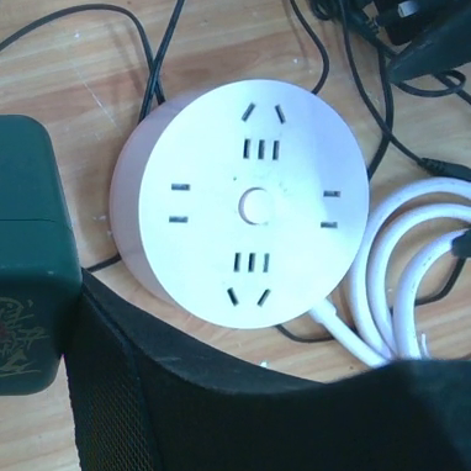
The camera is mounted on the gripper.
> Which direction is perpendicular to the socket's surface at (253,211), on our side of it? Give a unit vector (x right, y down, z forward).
(0.55, 0.13, -0.83)
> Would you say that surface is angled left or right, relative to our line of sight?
right
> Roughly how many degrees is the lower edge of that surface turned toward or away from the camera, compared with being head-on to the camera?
6 degrees away
